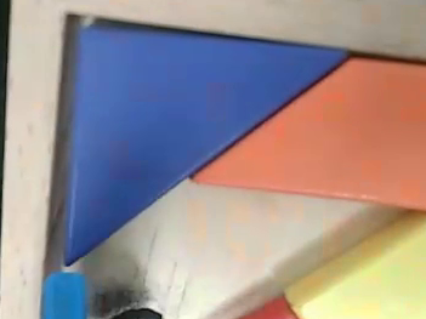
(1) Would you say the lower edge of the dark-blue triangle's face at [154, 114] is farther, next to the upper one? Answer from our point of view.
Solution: yes
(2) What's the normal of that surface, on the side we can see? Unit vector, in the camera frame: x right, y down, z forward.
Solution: x=0.12, y=0.25, z=-0.96
